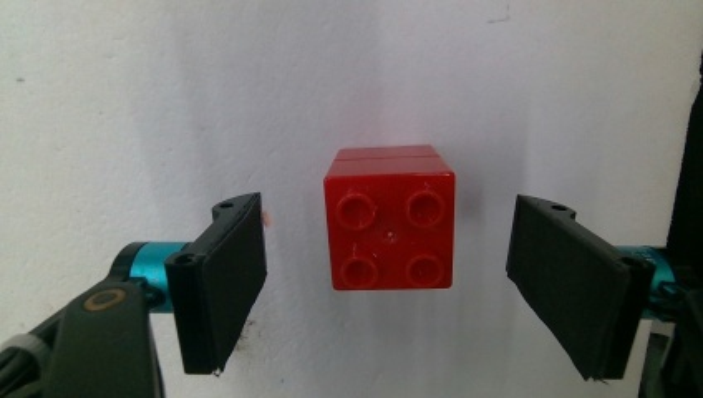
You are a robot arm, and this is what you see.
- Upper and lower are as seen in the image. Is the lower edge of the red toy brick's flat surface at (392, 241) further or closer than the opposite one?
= Further
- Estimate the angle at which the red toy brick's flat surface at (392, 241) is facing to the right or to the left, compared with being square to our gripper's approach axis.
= Left by 2 deg
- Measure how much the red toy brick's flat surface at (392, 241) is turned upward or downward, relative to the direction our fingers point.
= Up by 3 deg
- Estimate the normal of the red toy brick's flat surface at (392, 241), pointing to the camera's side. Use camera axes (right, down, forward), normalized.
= [-0.04, 0.26, -0.97]
